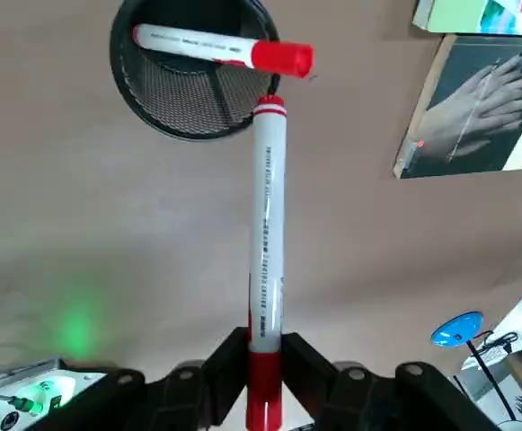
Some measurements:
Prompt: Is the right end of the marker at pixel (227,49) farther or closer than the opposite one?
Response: closer

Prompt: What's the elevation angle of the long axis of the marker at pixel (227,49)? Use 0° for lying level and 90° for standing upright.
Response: 52°

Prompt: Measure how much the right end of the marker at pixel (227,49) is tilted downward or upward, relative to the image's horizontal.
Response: down by 10°

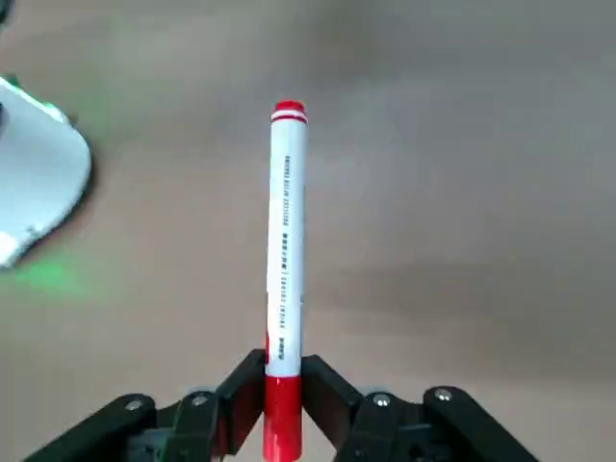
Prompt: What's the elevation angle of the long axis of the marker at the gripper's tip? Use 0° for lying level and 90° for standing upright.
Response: 12°

